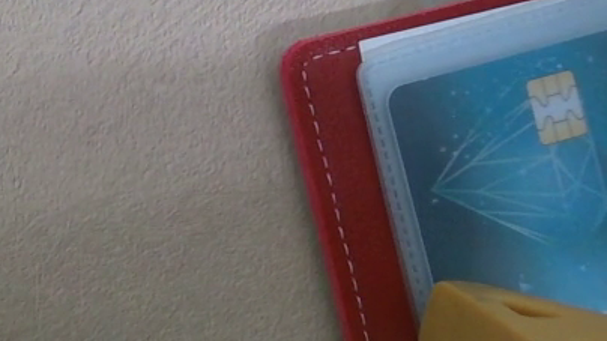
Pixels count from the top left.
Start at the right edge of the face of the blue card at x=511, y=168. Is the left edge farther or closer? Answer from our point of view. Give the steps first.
Normal (right, down, forward): x=0.35, y=0.10, z=-0.93
Result: Closer
